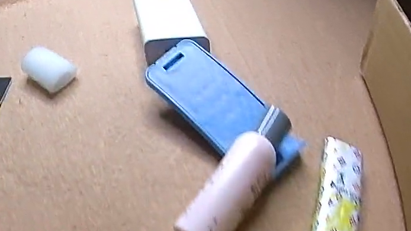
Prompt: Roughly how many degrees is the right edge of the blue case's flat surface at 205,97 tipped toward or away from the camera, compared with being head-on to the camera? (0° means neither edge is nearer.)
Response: 7° away

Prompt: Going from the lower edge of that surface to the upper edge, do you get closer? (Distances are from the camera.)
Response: no

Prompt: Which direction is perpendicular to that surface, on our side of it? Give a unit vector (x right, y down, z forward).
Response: x=0.11, y=-0.47, z=-0.88

